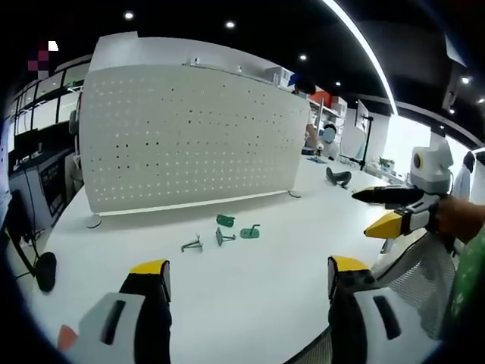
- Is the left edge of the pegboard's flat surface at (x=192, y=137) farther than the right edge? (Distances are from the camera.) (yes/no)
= no
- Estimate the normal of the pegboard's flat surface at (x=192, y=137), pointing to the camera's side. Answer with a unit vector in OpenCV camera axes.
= [0.49, 0.36, -0.79]
